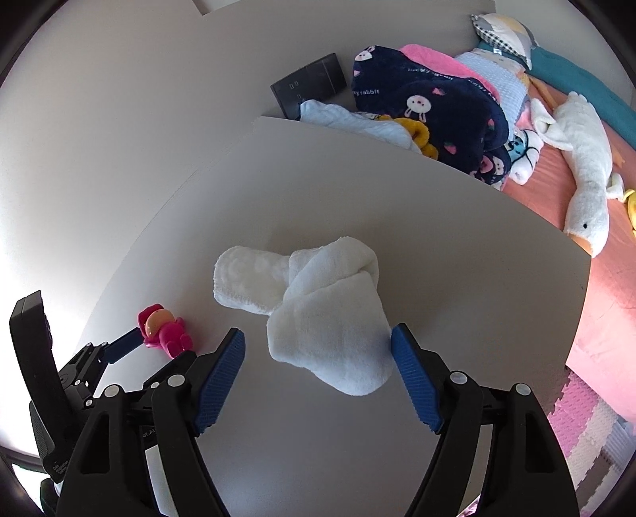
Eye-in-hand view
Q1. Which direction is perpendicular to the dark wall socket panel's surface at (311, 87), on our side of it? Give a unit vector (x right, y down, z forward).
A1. [0.66, 0.50, -0.57]

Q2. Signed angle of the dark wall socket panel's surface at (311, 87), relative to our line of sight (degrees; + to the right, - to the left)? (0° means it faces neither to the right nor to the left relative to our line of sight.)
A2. 40

